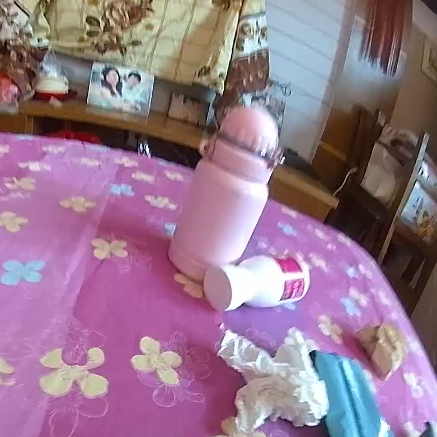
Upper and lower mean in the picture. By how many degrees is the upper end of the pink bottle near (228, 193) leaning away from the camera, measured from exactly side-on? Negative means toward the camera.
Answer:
-10
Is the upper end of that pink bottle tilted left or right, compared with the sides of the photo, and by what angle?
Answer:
22 deg right
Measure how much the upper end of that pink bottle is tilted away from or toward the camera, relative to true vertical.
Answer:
6 deg away from the camera
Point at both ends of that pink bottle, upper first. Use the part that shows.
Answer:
(259, 108) and (191, 278)
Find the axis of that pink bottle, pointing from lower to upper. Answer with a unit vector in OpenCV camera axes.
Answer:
[0.40, -0.88, -0.25]
